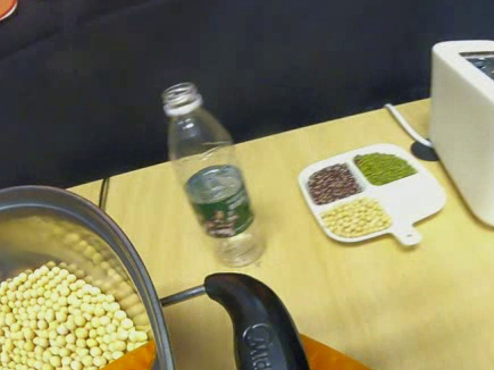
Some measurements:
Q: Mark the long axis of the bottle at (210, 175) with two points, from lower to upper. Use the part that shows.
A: (244, 265) and (177, 84)
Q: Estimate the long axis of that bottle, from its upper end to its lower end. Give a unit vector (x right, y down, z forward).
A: x=0.23, y=0.83, z=0.50
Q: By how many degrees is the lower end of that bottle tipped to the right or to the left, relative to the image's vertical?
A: 20° right
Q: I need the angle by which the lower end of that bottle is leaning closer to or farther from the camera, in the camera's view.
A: 30° farther
